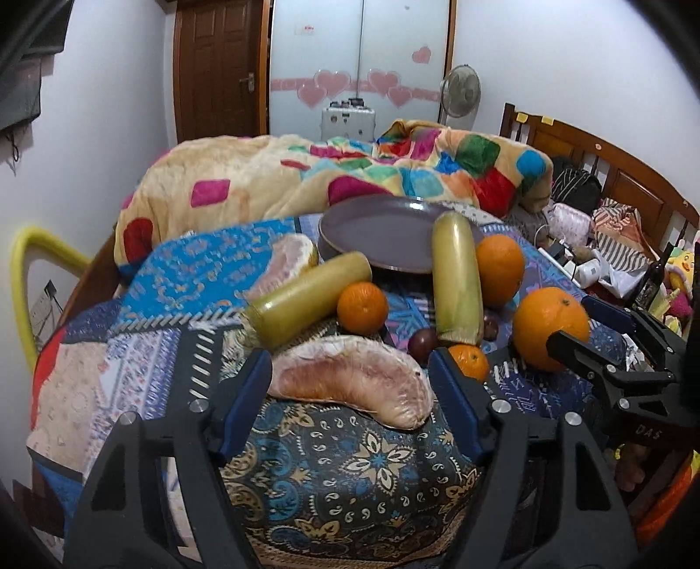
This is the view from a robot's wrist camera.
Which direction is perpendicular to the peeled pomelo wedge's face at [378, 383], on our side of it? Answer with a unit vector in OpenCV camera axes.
x=-0.10, y=-0.51, z=-0.85
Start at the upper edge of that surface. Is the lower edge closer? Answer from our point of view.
Yes.
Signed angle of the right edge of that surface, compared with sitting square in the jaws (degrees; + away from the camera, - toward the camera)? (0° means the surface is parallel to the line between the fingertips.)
-6
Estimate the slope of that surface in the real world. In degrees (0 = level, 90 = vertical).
23°.
